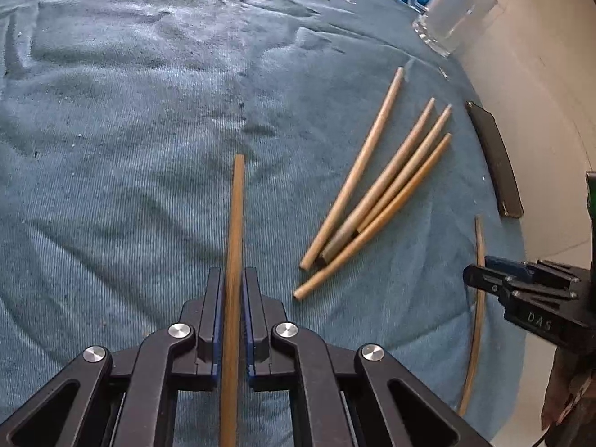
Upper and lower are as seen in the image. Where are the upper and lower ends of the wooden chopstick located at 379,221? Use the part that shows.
451,135 and 296,299
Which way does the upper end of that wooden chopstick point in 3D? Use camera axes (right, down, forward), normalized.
x=0.70, y=-0.52, z=0.48
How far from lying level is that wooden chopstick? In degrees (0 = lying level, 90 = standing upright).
0°
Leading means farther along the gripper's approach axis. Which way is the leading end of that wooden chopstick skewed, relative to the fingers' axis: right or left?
Right
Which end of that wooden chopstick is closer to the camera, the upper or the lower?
Lower
